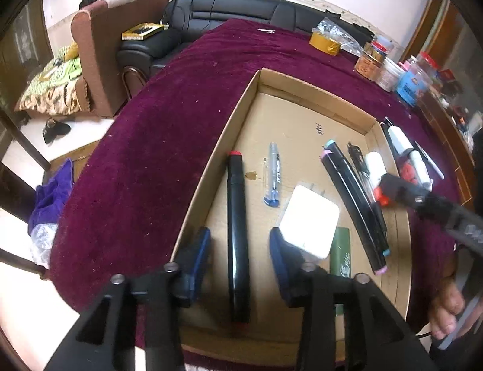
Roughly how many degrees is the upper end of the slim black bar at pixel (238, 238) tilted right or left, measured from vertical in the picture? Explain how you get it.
Ends: upper (236, 151); lower (240, 322)
Result: 2° left

